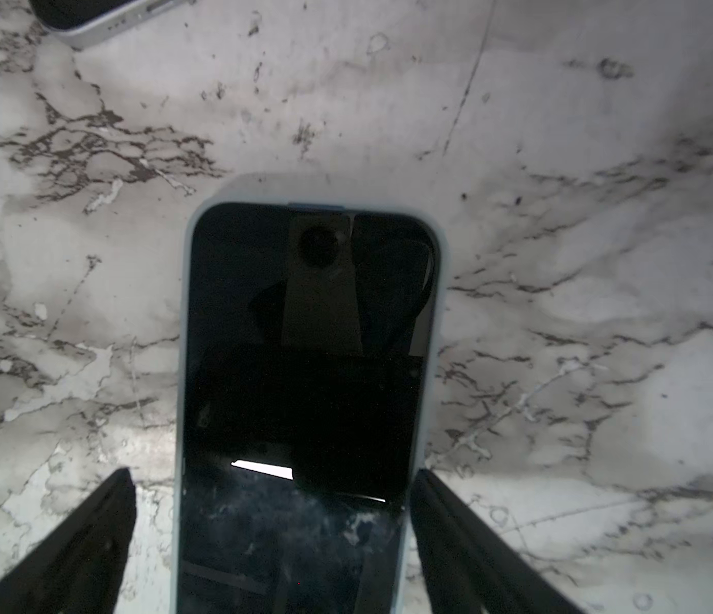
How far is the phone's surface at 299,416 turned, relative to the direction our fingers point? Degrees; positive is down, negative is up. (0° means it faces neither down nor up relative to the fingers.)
-19
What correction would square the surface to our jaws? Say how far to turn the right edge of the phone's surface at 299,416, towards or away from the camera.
Turn it 6° away from the camera
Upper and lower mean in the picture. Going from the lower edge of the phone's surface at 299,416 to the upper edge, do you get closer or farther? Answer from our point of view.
Closer
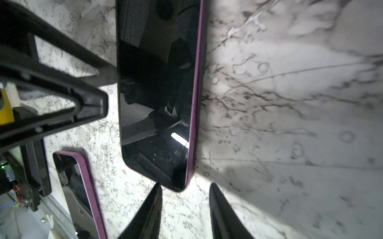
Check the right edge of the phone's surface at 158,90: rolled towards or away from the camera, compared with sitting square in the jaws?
Towards
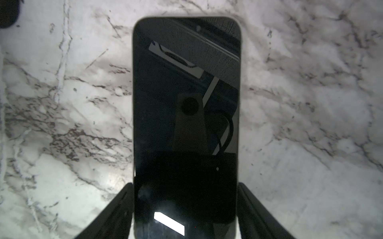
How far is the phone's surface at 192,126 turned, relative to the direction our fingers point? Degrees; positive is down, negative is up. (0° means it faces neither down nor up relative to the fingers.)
-26
